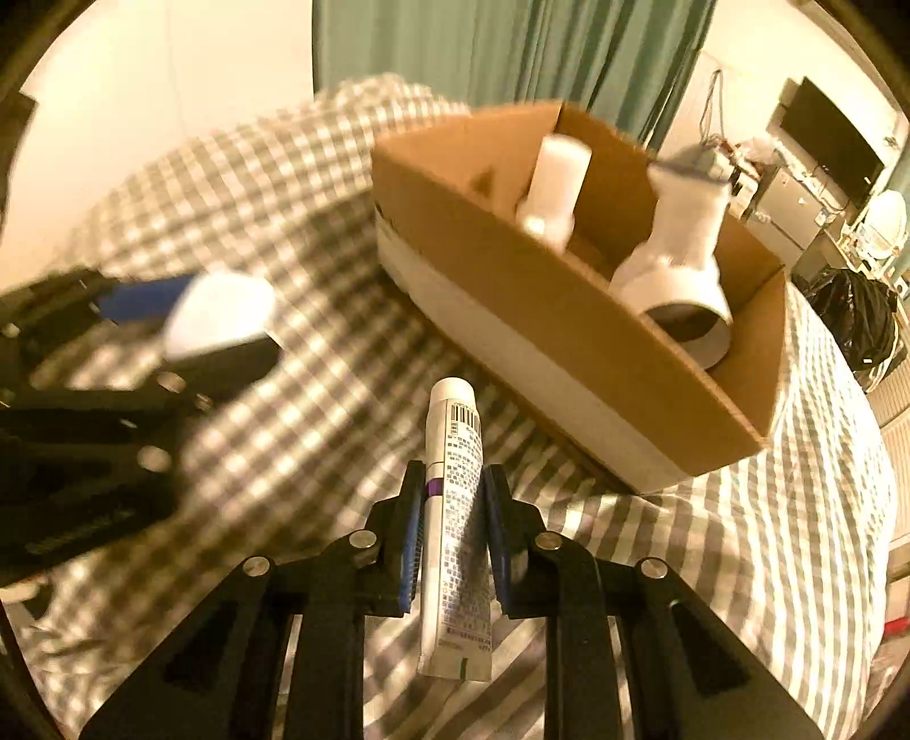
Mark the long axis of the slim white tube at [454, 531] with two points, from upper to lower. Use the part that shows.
[454, 377] and [454, 681]

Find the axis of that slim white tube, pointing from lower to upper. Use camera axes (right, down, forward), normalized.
x=0.00, y=-0.62, z=0.79

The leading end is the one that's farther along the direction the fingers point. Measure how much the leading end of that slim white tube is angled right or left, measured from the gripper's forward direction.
0°

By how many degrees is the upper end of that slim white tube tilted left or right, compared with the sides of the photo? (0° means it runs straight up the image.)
0°

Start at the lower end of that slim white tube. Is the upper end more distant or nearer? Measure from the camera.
More distant

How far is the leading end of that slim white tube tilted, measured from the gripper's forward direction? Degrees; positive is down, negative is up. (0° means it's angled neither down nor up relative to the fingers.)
-25

